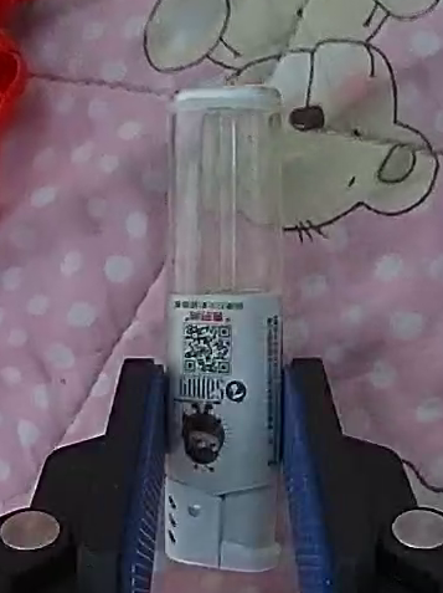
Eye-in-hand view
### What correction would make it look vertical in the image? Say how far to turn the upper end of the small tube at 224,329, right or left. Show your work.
Ends: upper 220,86; lower 227,571
Result: Turn it right by 1 degree

